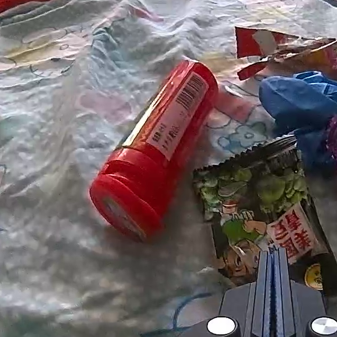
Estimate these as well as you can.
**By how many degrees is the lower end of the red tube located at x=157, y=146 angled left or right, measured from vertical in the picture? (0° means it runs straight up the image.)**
29° left

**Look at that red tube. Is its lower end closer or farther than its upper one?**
closer

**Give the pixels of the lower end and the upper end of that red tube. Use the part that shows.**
x=113, y=229 and x=206, y=65

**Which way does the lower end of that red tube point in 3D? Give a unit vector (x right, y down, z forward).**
(-0.35, 0.71, -0.61)

